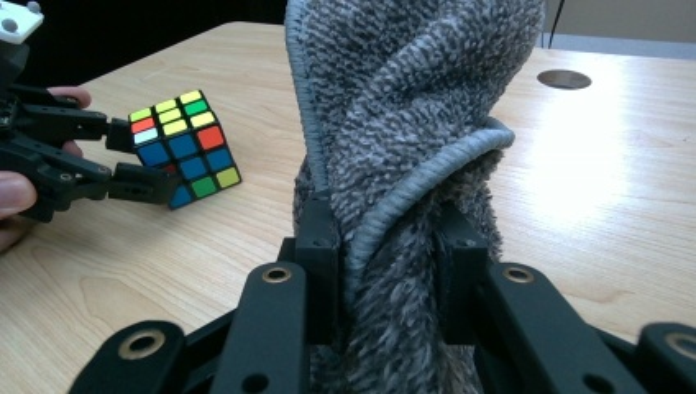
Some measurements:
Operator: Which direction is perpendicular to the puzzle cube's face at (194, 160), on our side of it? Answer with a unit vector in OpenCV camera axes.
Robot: x=0.50, y=0.53, z=-0.68
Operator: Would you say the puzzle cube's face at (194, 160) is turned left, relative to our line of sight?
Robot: nope
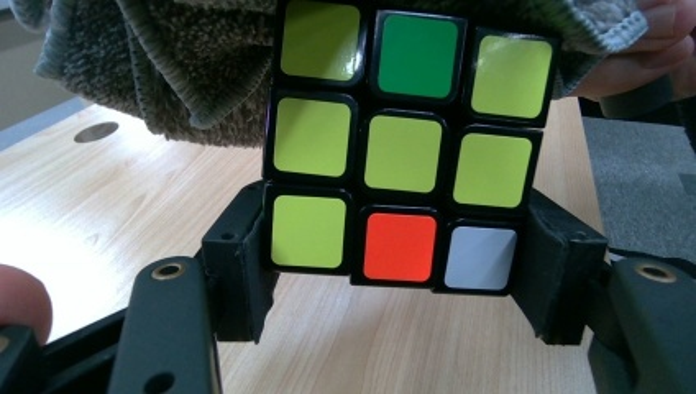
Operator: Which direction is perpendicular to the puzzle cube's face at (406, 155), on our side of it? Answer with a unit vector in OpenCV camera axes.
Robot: x=0.02, y=0.25, z=-0.97
